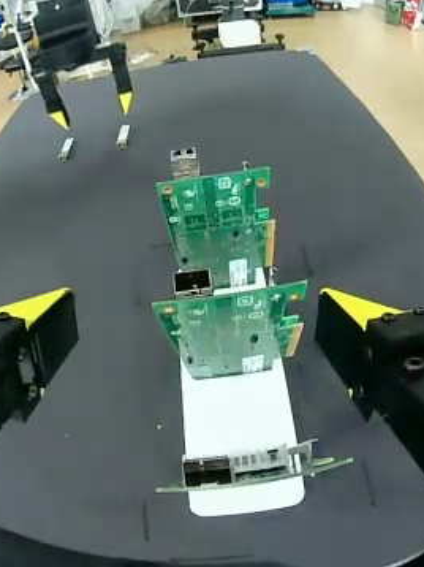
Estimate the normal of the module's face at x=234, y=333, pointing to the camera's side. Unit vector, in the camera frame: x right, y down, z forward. [0.09, 0.85, -0.52]
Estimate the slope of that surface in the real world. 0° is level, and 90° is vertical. 90°.
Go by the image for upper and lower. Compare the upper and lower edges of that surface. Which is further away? The lower edge.
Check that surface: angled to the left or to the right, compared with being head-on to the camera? To the right.
